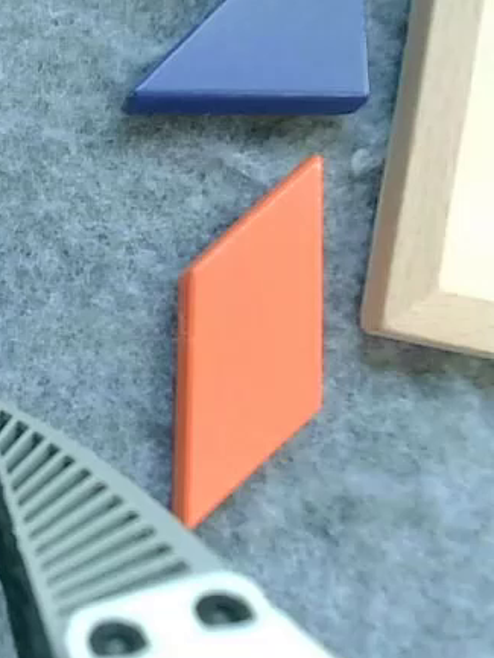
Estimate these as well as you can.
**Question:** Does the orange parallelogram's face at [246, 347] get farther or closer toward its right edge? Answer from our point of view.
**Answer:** Farther.

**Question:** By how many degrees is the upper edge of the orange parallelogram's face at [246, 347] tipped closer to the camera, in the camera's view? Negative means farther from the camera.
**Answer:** -1

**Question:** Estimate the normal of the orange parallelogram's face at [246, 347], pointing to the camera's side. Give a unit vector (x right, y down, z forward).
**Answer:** x=0.36, y=-0.04, z=-0.93

